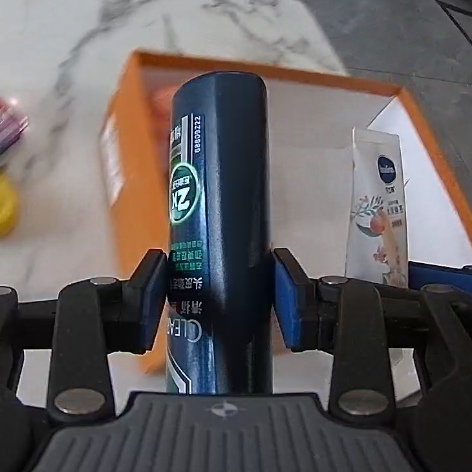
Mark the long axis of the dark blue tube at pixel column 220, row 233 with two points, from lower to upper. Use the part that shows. column 219, row 394 and column 222, row 72
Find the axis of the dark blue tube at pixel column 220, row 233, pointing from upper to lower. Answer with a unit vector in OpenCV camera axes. (-0.01, 1.00, -0.01)
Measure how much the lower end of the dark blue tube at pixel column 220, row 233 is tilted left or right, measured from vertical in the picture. left by 1°
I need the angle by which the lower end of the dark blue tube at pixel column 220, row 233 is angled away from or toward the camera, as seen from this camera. toward by 1°
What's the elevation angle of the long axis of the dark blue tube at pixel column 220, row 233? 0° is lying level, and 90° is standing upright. 27°
